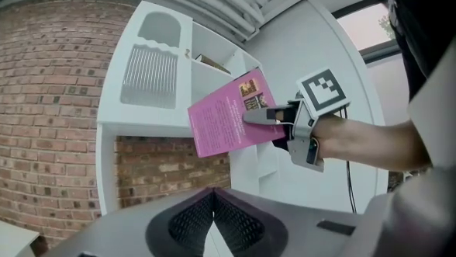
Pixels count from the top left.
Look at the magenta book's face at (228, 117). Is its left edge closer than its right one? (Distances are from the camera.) No.
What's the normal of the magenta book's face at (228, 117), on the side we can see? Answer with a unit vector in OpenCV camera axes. [-0.44, -0.04, -0.90]
